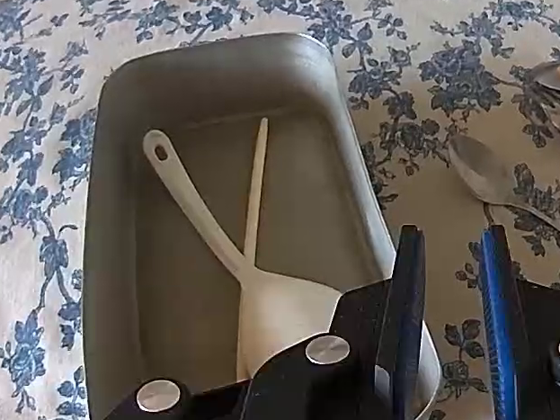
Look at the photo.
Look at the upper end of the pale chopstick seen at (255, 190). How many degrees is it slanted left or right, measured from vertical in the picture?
Right by 7 degrees

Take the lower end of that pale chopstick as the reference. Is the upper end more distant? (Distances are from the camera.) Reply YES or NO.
YES

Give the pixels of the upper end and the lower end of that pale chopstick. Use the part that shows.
(265, 117) and (248, 262)

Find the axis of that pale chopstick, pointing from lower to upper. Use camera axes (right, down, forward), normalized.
(0.07, -0.83, 0.55)

